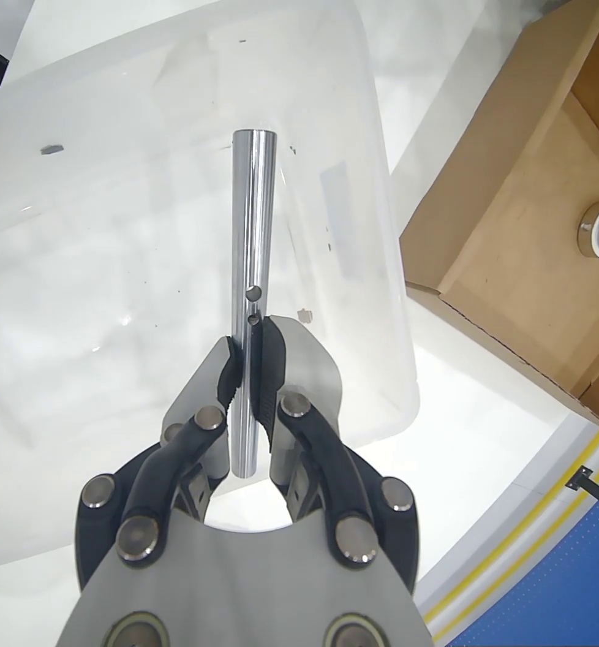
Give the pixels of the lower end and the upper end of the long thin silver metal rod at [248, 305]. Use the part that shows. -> [241, 477] and [255, 129]
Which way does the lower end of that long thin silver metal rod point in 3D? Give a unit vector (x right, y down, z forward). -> [-0.08, 0.96, 0.26]
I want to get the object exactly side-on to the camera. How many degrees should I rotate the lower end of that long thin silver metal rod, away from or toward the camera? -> turn it toward the camera by 17 degrees
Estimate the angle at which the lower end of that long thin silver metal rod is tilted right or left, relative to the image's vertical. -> left by 2 degrees
